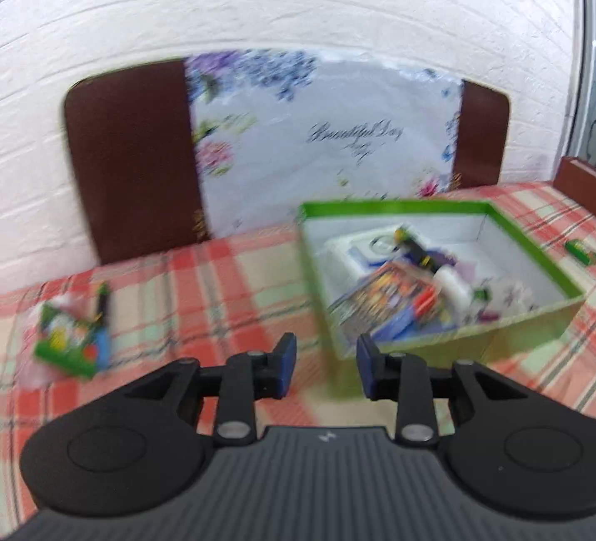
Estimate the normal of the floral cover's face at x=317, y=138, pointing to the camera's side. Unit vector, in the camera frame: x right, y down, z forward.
(0.41, 0.51, -0.75)

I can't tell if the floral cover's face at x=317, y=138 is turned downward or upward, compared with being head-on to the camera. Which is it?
Down

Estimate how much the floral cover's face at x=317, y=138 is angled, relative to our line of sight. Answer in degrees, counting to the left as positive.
-27

